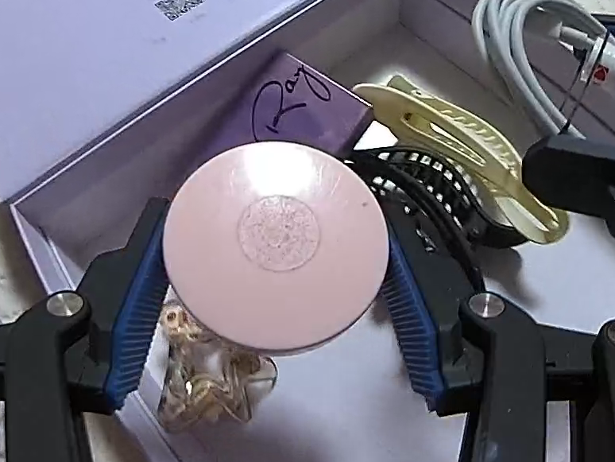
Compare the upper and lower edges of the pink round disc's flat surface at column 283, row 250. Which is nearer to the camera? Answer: Lower
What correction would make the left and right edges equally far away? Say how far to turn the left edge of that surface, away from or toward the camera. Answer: Turn it 3 deg away from the camera
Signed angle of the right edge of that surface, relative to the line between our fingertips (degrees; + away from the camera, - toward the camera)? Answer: 1
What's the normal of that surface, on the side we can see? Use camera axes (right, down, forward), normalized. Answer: x=0.09, y=-0.34, z=-0.94
